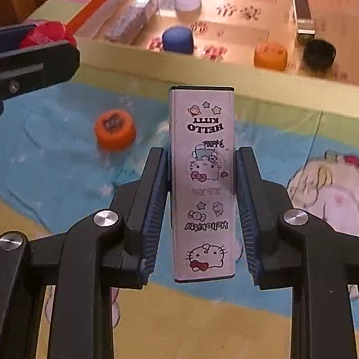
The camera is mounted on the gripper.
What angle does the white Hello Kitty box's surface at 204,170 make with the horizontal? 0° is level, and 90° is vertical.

32°.

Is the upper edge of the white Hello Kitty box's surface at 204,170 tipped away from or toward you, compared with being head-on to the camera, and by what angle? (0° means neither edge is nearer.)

2° toward me.

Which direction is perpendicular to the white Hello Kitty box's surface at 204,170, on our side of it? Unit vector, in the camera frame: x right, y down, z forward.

(0.00, 0.06, -1.00)

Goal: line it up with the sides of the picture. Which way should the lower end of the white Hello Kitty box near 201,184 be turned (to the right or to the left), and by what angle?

Turn it 1° to the left.

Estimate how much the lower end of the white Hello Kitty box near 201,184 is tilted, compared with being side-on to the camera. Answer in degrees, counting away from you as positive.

4

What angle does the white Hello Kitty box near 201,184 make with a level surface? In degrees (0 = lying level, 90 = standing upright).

31°.

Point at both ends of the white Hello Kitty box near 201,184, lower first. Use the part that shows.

203,281 and 199,86

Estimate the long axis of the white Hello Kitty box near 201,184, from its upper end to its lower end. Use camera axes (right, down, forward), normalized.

(0.01, 1.00, 0.05)

